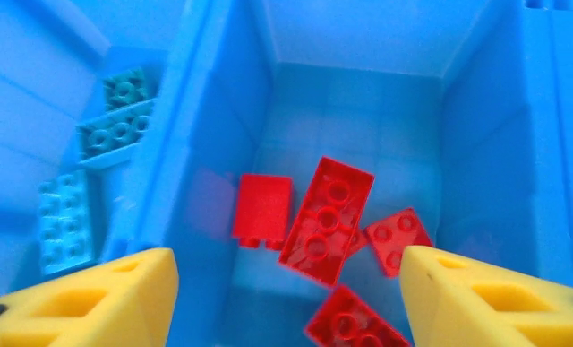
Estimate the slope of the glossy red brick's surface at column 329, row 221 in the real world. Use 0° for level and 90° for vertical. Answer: 4 degrees
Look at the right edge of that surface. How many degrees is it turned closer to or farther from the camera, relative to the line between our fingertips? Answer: closer to the camera by 8 degrees
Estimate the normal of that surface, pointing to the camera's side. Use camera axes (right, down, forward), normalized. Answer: x=-0.14, y=-0.22, z=-0.97
